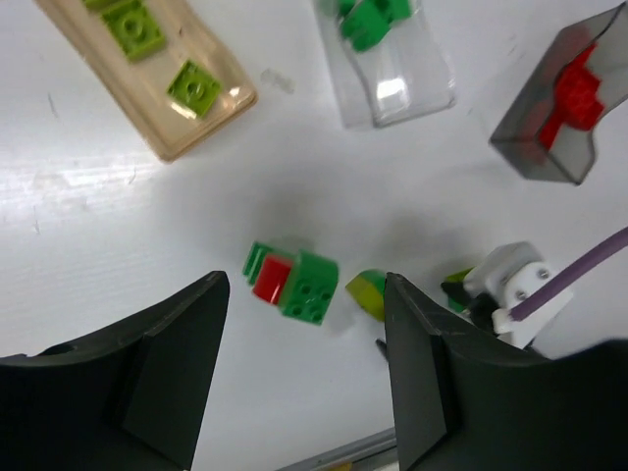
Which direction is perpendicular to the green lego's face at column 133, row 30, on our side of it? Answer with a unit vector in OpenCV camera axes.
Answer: (0.39, 0.23, -0.89)
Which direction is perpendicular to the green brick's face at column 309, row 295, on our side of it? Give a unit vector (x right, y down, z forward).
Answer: (0.37, 0.15, -0.92)
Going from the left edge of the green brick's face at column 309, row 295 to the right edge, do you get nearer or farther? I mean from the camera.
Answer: farther
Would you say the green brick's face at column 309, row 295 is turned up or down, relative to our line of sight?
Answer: down
